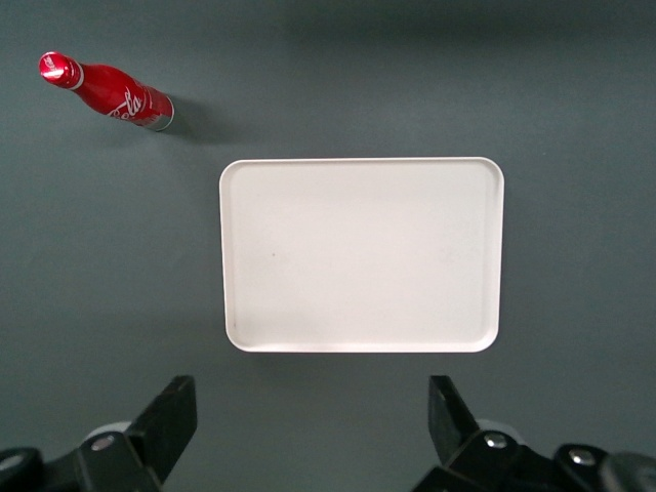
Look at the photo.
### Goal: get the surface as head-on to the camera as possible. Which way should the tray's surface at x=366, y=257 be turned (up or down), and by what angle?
Turn it 8° up

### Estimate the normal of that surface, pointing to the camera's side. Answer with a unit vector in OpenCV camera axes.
(-0.03, 0.11, -0.99)

